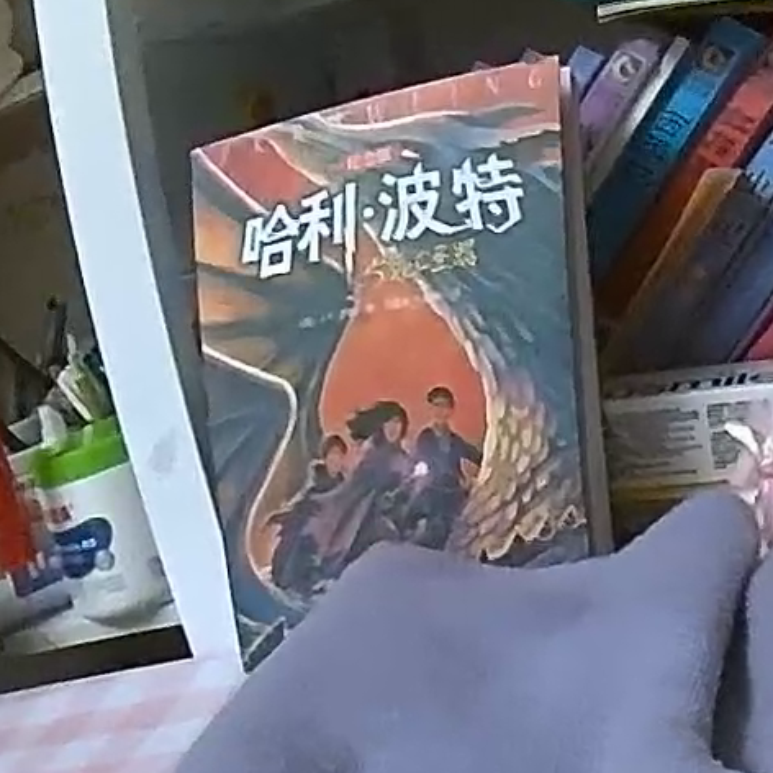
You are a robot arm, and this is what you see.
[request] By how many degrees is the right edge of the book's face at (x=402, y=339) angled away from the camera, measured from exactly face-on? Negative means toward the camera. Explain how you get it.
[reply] Normal (right, down, forward): x=-0.55, y=0.05, z=-0.84
Result: -33
